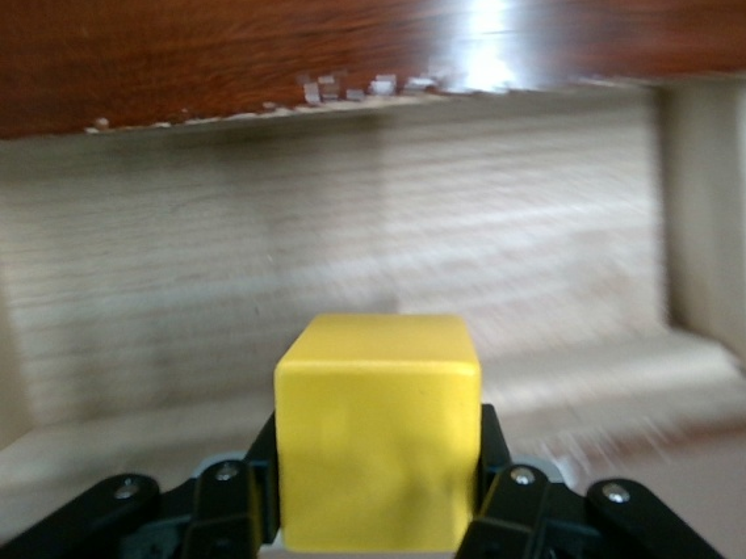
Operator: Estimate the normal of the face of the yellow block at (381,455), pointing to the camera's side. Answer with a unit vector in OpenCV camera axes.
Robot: x=-0.11, y=0.11, z=-0.99
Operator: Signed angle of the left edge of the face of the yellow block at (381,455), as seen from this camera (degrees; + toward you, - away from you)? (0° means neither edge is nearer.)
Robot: -5
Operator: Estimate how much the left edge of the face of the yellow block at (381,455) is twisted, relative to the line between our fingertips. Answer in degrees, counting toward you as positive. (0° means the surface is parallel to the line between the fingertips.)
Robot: -1
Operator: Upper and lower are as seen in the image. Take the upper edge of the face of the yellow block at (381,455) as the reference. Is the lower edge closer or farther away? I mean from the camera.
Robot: Farther away
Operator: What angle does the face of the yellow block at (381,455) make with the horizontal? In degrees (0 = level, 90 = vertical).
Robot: 8°
